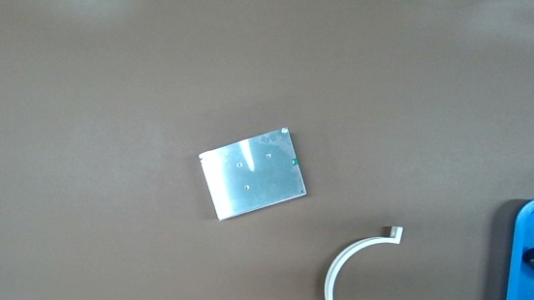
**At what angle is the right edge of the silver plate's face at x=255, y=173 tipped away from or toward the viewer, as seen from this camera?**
Away by 3 degrees.

